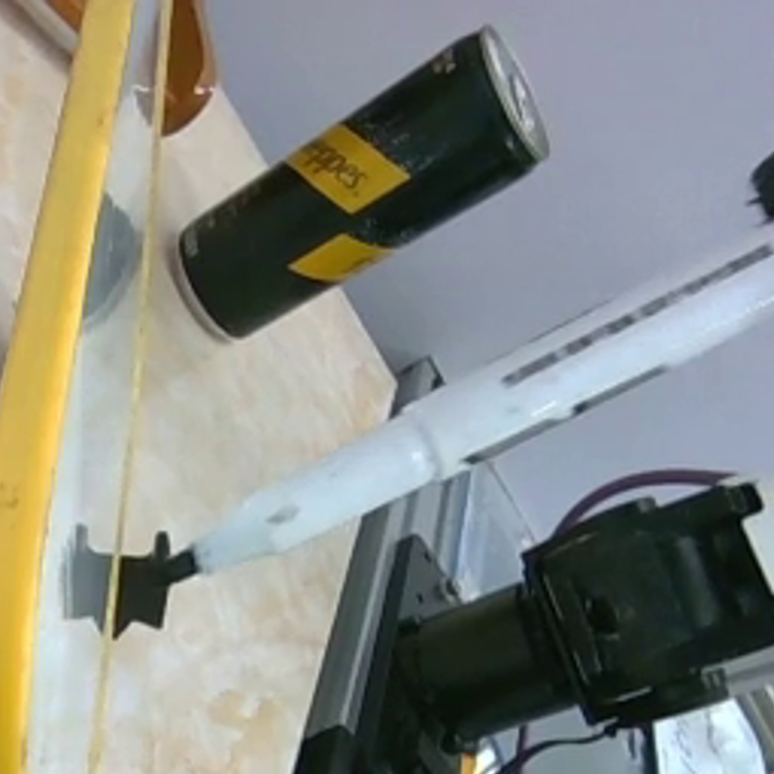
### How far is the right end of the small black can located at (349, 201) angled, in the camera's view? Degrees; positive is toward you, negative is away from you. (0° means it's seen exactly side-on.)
16

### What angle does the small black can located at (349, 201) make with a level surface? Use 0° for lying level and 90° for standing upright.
89°.

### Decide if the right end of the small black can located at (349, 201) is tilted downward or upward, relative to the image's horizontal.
Up.

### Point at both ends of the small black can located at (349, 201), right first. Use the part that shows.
(528, 86) and (190, 303)

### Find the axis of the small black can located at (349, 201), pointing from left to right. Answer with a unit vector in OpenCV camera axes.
[0.85, -0.43, -0.30]

